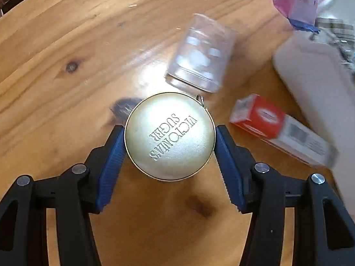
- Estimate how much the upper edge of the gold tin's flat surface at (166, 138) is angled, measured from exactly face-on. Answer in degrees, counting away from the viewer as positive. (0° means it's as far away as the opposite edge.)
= 6
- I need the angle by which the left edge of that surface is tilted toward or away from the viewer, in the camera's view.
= toward by 1°
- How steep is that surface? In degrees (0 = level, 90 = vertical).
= 7°
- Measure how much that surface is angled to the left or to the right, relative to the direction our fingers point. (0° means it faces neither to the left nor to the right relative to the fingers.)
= right by 1°
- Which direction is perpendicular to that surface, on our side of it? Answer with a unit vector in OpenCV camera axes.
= [0.07, -0.13, -0.99]
